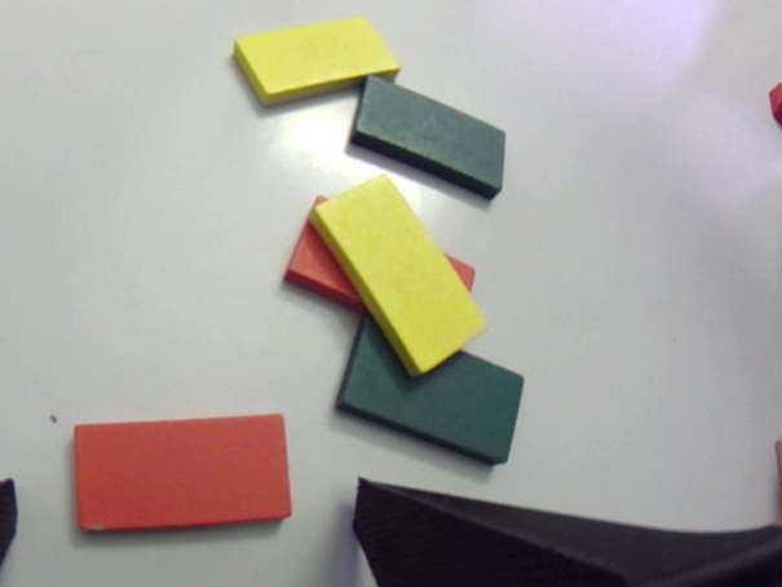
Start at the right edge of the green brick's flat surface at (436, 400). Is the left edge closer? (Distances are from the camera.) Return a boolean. true
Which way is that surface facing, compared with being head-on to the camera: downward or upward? up
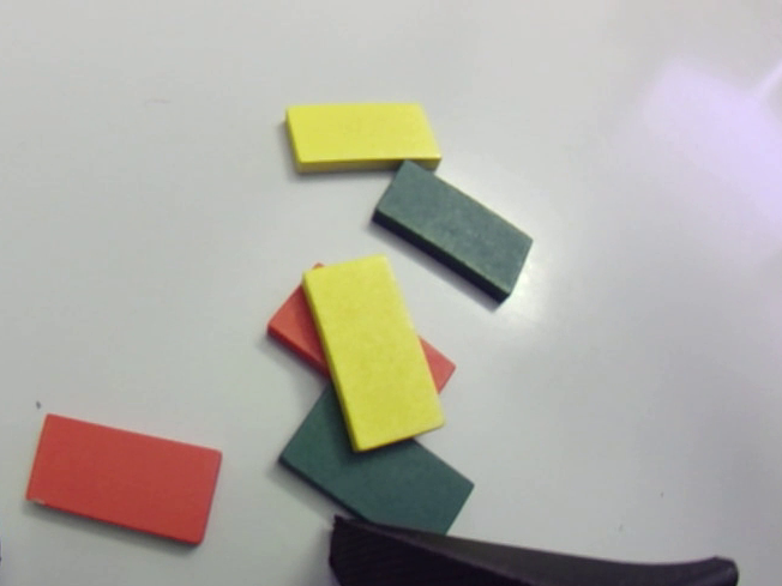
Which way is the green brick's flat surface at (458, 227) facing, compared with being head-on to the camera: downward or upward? up
